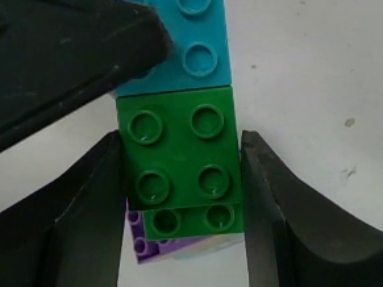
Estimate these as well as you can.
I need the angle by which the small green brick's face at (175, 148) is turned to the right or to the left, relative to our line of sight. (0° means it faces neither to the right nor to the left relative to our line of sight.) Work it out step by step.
Normal (right, down, forward): (-0.06, 0.22, -0.97)
Result: 6° to the left
